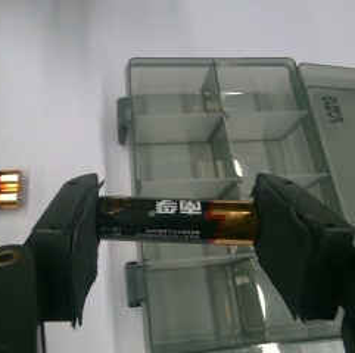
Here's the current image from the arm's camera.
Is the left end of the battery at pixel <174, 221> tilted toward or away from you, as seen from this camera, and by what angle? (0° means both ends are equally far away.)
2° toward
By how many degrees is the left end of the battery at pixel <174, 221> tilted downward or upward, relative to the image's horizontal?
2° up
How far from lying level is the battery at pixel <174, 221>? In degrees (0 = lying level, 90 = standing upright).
6°
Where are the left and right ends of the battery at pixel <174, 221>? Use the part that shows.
<96, 218> and <255, 224>
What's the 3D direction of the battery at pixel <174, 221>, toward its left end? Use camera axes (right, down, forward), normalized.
[-1.00, -0.03, -0.04]
